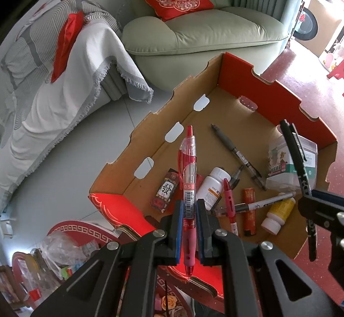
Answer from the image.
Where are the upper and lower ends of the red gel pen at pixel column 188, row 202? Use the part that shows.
column 186, row 125 and column 190, row 277
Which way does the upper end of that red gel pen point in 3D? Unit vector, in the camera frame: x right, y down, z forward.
x=-0.01, y=-0.99, z=0.14
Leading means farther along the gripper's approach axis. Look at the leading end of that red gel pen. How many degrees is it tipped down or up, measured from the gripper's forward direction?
70° up.
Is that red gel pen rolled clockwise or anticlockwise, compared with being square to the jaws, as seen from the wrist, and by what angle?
2° anticlockwise.
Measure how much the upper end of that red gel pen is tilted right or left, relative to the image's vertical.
1° left.
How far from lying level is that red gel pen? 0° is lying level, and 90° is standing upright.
8°.
